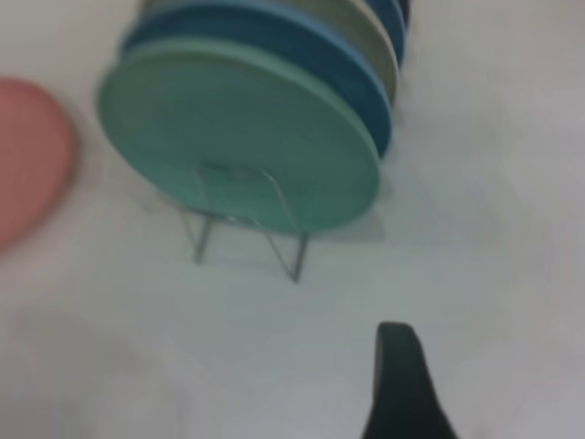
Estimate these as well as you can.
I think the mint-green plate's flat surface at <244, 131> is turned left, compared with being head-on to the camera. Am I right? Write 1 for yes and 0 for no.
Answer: 1
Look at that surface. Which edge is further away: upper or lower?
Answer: lower
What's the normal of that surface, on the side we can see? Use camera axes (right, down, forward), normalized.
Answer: x=-0.26, y=0.86, z=-0.44
